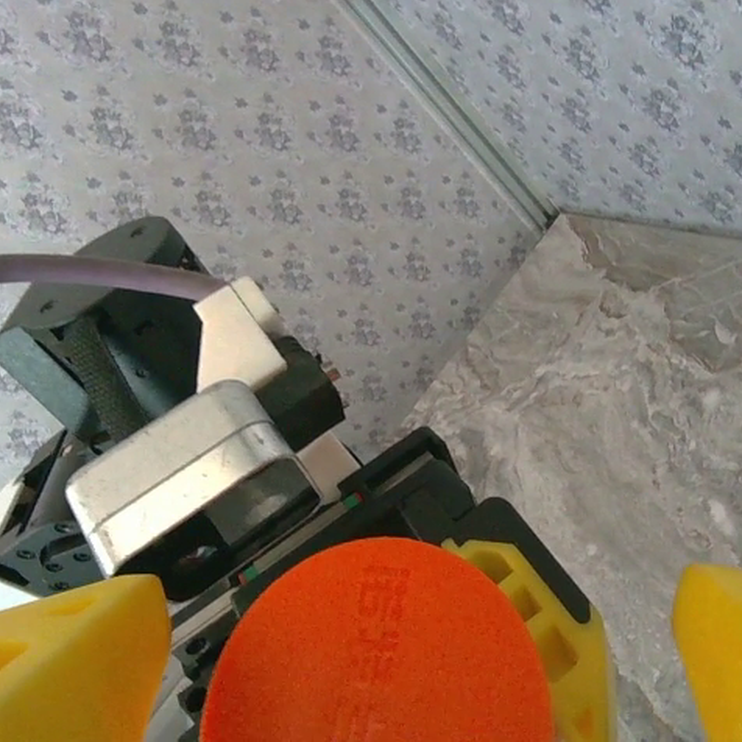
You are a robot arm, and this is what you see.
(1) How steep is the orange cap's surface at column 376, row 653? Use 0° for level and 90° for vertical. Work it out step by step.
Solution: Normal (right, down, forward): (-0.20, -0.57, -0.80)
Up: (-0.70, -0.52, -0.49)
Result: 34 degrees
